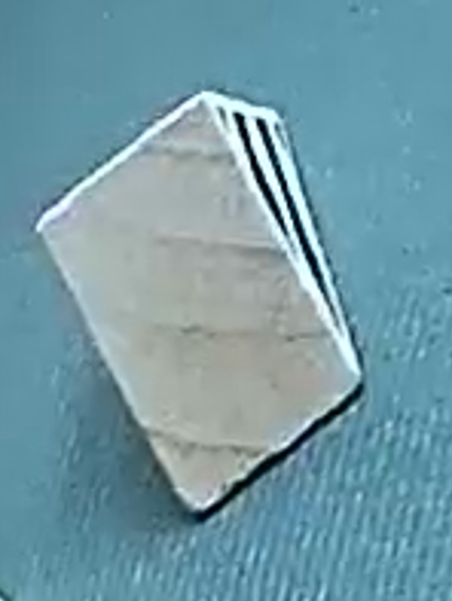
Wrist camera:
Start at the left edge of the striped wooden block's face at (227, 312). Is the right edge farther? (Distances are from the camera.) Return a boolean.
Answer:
false
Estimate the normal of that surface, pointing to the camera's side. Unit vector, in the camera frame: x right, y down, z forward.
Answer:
x=-0.27, y=0.03, z=-0.96
